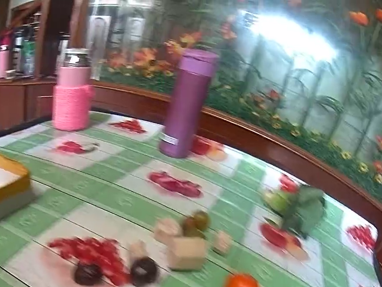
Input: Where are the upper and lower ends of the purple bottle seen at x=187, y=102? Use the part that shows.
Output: x=202, y=49 and x=172, y=157
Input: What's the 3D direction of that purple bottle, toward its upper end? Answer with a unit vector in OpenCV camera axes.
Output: [0.28, -0.92, -0.27]
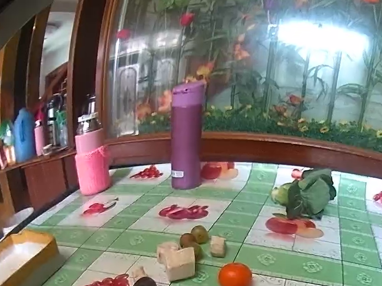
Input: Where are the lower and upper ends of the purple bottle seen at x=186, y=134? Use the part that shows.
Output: x=186, y=189 and x=189, y=81
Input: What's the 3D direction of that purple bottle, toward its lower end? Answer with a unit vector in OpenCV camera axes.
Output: [0.02, 0.99, 0.16]
